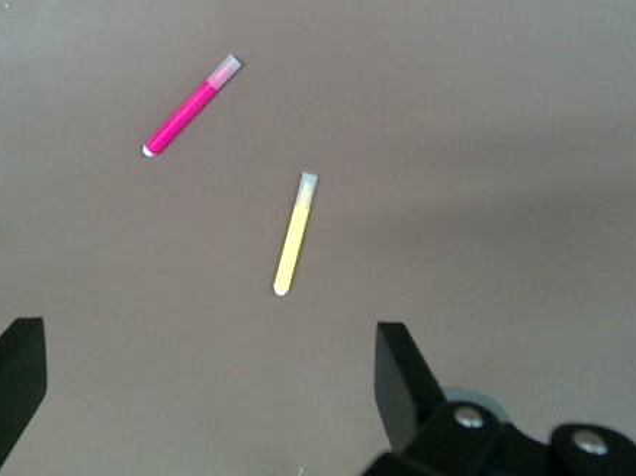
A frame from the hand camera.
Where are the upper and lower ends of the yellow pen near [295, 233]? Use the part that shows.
[311, 173] and [279, 295]
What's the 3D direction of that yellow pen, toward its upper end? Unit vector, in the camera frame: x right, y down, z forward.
(0.26, -0.93, -0.25)
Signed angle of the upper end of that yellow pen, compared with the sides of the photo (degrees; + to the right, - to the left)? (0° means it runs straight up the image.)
15
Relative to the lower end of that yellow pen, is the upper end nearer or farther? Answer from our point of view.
Nearer.
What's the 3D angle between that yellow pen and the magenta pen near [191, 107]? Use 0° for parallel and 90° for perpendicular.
30°.
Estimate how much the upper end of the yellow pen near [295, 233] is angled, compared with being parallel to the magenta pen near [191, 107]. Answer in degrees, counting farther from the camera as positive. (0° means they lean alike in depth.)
-6
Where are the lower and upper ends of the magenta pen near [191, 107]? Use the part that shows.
[145, 155] and [236, 59]
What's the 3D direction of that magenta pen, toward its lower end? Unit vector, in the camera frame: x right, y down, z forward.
(-0.70, 0.70, 0.13)
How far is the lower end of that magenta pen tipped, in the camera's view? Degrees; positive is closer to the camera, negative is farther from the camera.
-7
